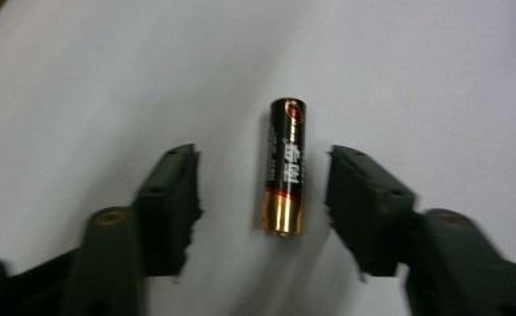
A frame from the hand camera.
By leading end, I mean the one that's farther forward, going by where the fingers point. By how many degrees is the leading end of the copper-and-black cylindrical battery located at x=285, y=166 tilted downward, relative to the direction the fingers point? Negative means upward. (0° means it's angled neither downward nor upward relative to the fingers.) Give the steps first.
Ends: upper x=289, y=98; lower x=280, y=236
Axis, lower to upper (right, down, forward): (0.08, -0.98, 0.18)
Fingers: (-0.07, -0.32, 0.95)
Result: -61
